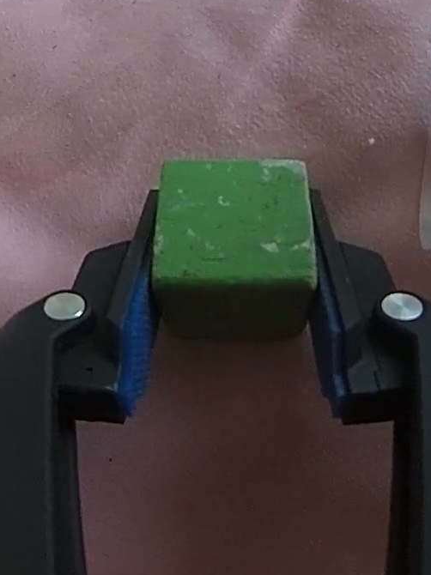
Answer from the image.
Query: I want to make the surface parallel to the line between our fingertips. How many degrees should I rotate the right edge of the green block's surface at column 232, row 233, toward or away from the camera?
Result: turn it 1 deg away from the camera
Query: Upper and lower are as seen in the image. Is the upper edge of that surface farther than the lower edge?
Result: yep
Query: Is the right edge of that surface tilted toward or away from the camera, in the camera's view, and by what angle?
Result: 0 deg
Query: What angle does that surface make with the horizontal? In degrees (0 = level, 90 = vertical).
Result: 16 deg
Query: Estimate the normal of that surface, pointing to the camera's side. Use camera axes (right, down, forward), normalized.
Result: (-0.03, -0.41, -0.91)
